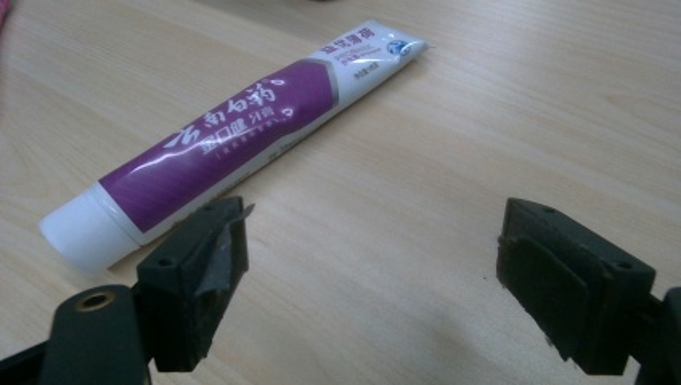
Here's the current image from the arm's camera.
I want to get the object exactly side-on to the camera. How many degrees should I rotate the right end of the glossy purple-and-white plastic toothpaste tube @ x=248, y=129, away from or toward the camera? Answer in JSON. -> {"turn": "toward", "degrees": 25}
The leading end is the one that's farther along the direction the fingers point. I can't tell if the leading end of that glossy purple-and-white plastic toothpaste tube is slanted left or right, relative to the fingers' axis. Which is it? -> Right
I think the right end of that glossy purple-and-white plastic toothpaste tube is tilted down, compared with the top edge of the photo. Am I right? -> No
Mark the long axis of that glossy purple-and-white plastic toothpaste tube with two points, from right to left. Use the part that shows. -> x=415, y=23 and x=58, y=251
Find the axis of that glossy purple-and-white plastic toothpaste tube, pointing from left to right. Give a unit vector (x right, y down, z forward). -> (0.70, -0.59, 0.41)
